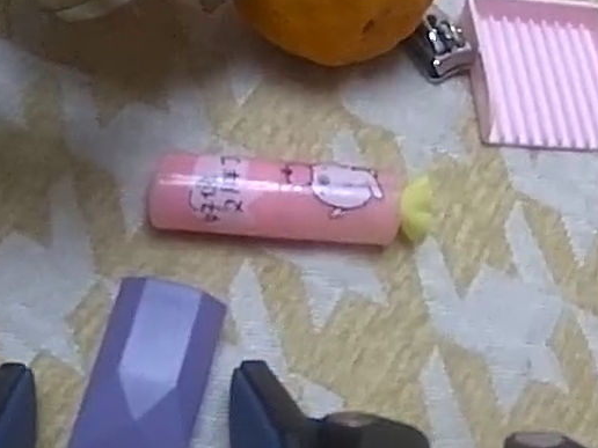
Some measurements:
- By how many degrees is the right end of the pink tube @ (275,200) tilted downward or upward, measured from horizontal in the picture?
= Downward by 4°.
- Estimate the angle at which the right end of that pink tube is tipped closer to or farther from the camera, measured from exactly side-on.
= Farther from the camera by 3°.
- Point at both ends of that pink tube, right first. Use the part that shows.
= (403,209) and (148,192)
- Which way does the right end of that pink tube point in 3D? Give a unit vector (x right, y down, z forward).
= x=0.99, y=0.07, z=0.07
